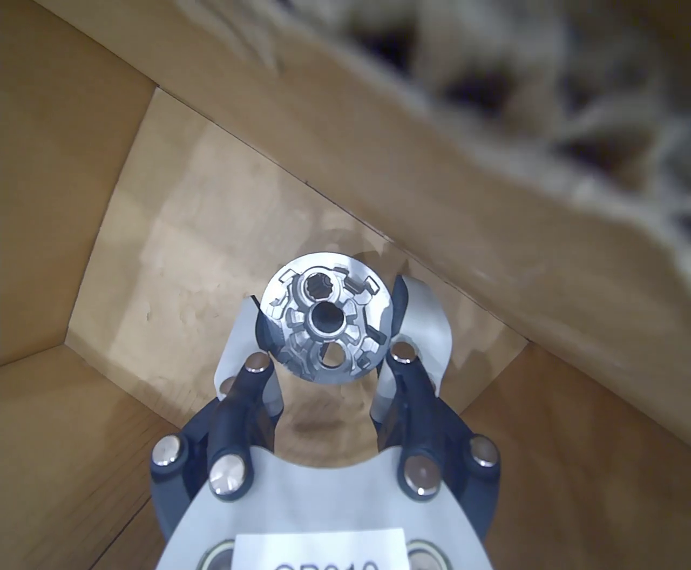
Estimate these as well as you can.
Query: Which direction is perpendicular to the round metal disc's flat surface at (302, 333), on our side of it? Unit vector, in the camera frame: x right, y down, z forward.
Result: x=-0.06, y=0.06, z=-1.00
